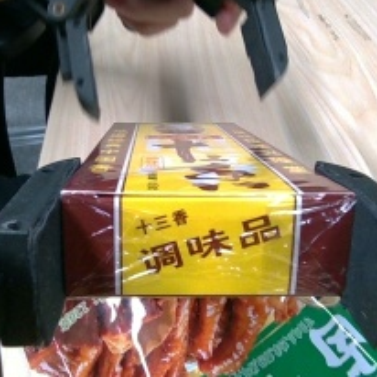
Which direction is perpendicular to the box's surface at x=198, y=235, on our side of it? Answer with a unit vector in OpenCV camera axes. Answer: (0.10, 0.27, -0.96)
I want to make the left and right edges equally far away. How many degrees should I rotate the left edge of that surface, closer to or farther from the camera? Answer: turn it 7 degrees farther from the camera
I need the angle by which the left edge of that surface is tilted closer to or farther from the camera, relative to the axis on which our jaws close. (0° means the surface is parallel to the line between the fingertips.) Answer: 1 degree closer
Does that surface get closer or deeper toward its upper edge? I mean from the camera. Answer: closer
